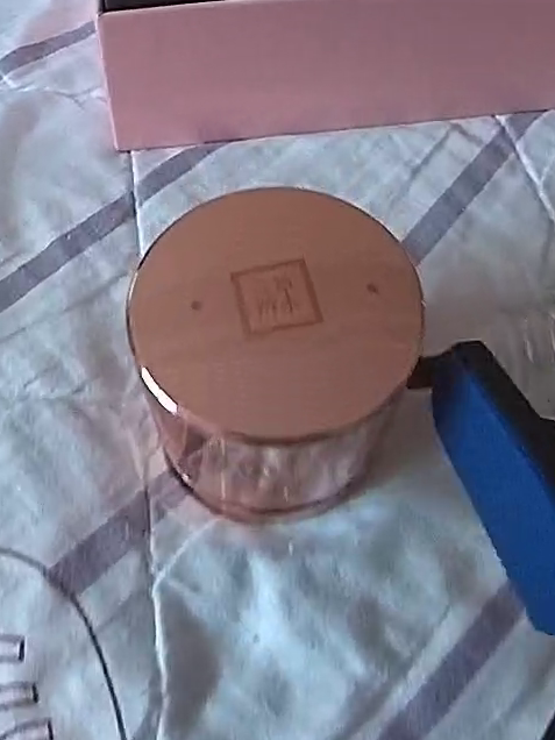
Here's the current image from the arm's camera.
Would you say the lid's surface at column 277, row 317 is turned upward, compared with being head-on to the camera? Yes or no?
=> yes
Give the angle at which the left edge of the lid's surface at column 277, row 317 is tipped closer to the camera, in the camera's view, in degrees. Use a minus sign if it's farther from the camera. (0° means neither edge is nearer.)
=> 1
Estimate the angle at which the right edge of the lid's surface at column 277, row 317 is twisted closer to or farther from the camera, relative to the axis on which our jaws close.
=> closer to the camera by 7°
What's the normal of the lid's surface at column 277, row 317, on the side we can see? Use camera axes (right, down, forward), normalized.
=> [0.03, -0.36, -0.93]
